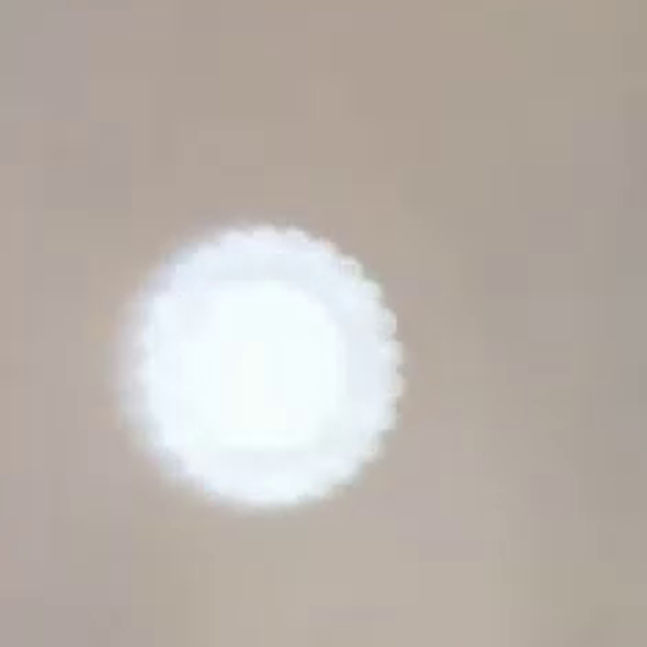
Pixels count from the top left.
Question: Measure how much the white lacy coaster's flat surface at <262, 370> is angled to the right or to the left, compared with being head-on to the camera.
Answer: 0°

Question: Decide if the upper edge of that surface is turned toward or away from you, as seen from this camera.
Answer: away

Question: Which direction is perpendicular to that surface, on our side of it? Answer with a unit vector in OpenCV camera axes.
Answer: [0.06, -0.24, -0.97]

